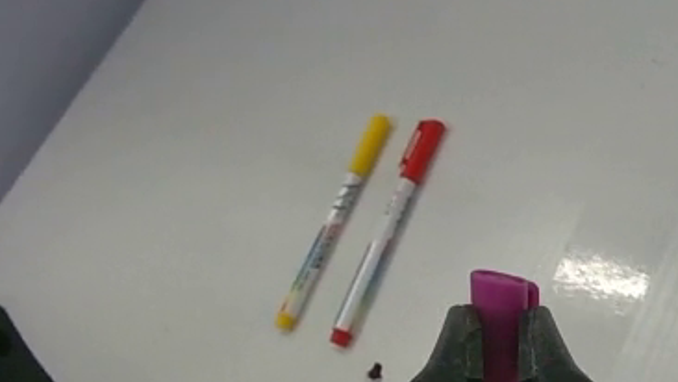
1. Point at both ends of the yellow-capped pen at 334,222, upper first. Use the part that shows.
385,116 and 282,329
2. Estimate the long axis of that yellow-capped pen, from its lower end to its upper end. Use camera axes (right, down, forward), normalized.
x=0.42, y=-0.86, z=0.30
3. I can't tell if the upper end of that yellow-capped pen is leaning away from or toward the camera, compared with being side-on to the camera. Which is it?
Away from the camera.
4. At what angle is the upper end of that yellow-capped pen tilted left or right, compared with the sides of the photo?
26° right.
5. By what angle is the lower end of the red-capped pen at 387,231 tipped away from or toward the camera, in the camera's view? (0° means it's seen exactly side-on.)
16° toward the camera.
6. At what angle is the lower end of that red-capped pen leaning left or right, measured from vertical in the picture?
23° left.
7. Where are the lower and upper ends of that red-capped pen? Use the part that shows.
338,346 and 435,119
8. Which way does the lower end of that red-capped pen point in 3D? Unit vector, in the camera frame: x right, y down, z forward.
x=-0.40, y=0.87, z=-0.29
